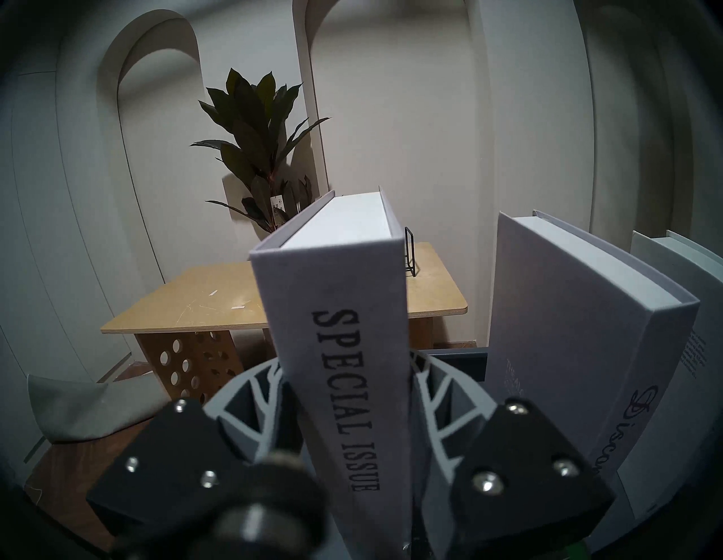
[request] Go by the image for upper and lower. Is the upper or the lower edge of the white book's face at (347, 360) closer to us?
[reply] the upper edge
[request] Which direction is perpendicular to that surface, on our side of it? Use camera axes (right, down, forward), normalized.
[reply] [-0.01, 0.38, -0.92]
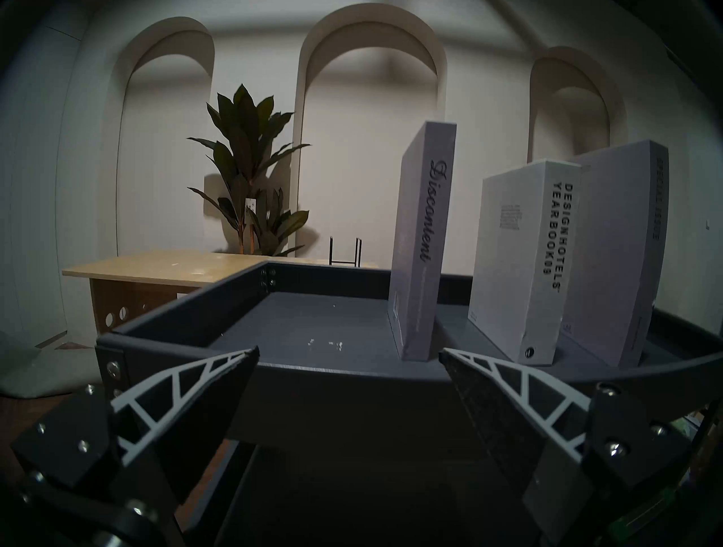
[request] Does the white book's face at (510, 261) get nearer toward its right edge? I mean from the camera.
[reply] yes
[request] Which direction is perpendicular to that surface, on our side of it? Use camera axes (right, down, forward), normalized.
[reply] [-1.00, -0.04, -0.02]
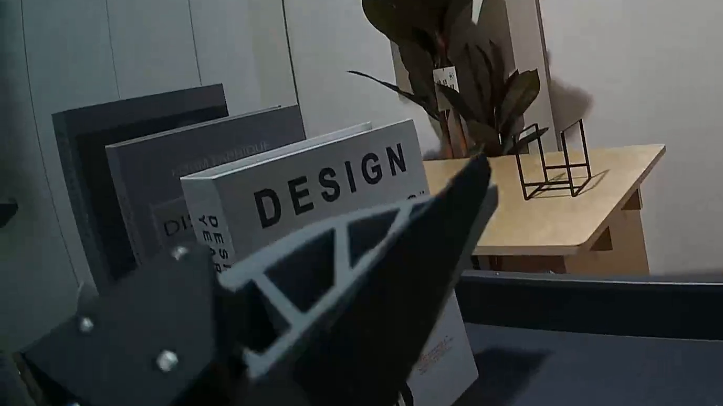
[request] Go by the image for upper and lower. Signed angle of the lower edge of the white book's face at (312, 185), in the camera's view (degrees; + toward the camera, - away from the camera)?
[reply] 1
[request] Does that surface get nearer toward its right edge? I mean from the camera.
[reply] no
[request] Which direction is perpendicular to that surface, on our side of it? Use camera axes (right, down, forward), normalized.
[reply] [0.63, 0.00, -0.77]
